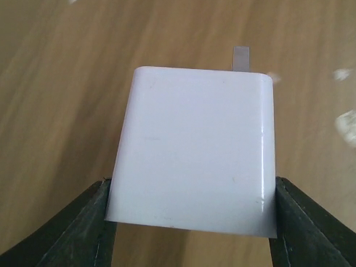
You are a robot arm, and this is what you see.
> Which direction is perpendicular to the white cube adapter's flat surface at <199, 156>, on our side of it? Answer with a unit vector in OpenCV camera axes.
(-0.09, -0.28, -0.95)
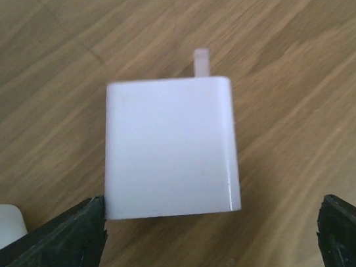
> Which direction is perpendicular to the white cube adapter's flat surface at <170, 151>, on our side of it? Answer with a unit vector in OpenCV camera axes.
(-0.09, -0.17, -0.98)
